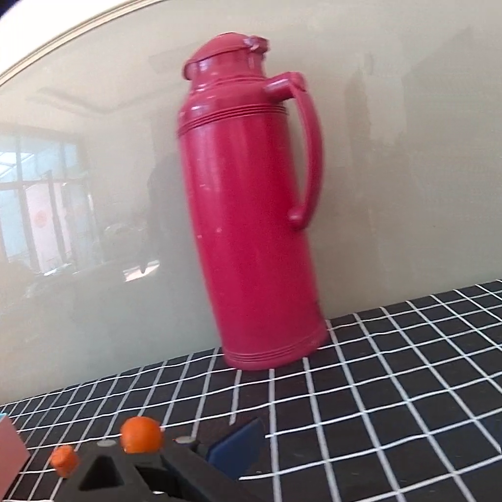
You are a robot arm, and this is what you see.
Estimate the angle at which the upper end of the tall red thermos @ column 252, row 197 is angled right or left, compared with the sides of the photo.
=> left by 8 deg
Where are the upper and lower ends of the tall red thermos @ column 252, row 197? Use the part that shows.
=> column 239, row 30 and column 283, row 366
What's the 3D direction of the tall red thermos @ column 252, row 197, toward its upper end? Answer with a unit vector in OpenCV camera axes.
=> [-0.19, -0.98, -0.09]
